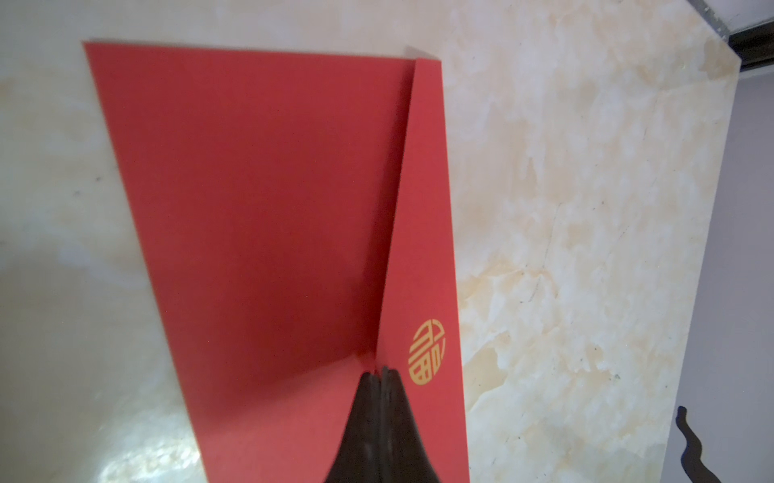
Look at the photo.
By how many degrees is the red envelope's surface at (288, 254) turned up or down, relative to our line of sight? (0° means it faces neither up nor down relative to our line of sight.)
11° down
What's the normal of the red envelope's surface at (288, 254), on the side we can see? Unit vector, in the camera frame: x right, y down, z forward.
[0.46, 0.15, -0.87]
